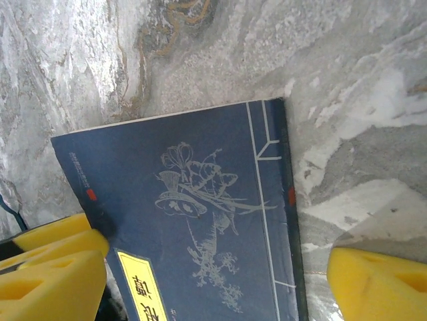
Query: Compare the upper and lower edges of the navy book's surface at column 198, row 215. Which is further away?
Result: The lower edge.
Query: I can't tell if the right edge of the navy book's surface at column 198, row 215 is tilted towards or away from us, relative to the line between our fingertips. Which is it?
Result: Towards us.
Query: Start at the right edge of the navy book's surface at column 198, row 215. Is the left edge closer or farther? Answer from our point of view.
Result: Farther.
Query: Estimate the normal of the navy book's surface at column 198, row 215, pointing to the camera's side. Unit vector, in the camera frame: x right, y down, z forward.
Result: (-0.53, 0.34, -0.78)
